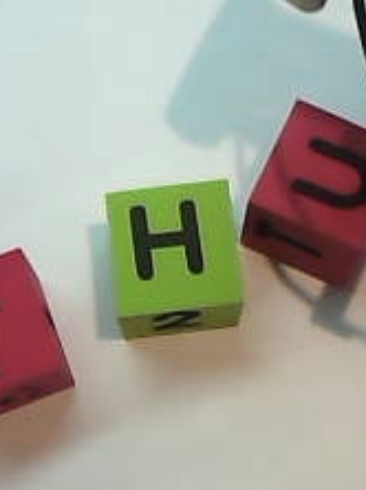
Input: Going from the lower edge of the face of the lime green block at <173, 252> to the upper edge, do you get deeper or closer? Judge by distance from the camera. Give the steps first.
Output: Normal (right, down, forward): [0.01, -0.26, -0.97]
Result: Deeper
